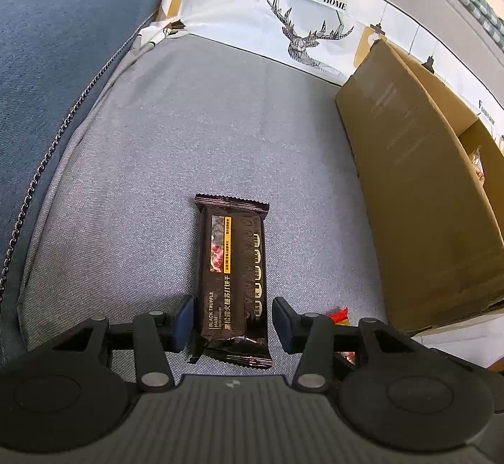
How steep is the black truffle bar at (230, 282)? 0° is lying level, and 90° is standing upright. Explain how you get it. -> Ends: lower (229, 370); upper (232, 192)
Axis, upper to lower (right, down, forward): (0.02, 0.89, -0.45)
Up: (0.33, -0.42, -0.85)
Result: 1°
